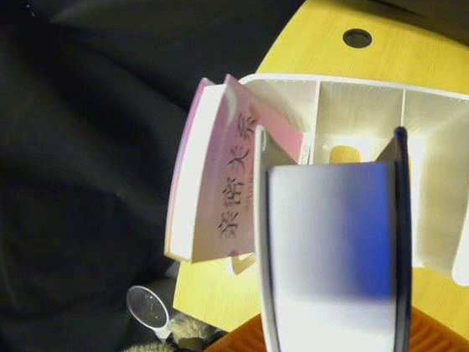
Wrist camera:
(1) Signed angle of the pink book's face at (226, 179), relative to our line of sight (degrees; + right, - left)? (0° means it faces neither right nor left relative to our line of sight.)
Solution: 52
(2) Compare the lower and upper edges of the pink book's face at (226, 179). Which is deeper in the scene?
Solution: Lower
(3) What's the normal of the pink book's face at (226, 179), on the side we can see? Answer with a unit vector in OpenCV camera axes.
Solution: [0.80, 0.10, -0.59]
